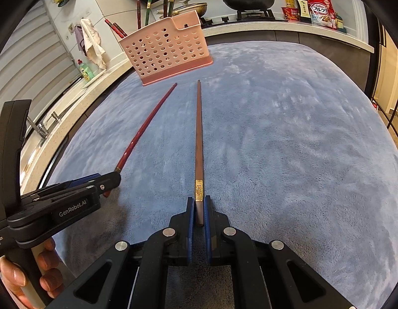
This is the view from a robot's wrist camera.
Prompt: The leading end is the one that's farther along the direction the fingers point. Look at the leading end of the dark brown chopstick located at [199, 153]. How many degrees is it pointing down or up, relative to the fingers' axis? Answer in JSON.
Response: {"direction": "up", "degrees": 40}

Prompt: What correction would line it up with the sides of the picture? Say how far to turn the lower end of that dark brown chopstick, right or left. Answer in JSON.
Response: {"turn": "none", "degrees": 0}

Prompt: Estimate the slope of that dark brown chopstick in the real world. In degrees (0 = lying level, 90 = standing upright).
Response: 0°.

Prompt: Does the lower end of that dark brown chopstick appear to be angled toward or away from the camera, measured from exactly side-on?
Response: Toward.

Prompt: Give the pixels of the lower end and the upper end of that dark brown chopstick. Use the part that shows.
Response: [199, 226] and [199, 80]

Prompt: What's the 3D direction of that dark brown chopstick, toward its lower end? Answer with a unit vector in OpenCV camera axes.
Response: x=0.00, y=0.77, z=-0.63

